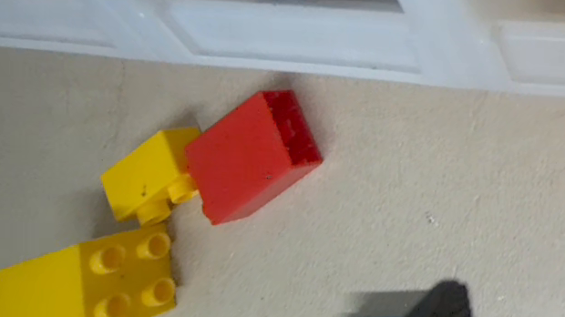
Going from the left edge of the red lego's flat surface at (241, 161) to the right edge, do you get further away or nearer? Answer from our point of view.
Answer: Nearer.
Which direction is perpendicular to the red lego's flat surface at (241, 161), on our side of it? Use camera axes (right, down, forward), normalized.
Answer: [-0.68, 0.07, -0.73]
